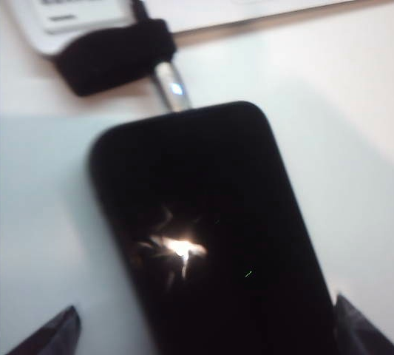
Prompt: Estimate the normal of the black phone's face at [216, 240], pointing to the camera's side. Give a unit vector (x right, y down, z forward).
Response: (0.47, -0.15, -0.87)

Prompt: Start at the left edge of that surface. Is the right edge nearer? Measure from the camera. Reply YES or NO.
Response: NO

